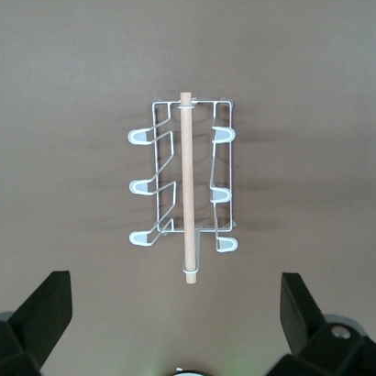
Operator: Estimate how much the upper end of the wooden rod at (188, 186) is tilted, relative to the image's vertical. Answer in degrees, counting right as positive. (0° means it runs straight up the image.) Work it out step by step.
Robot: Ends: upper (185, 92); lower (191, 283)
Result: -2
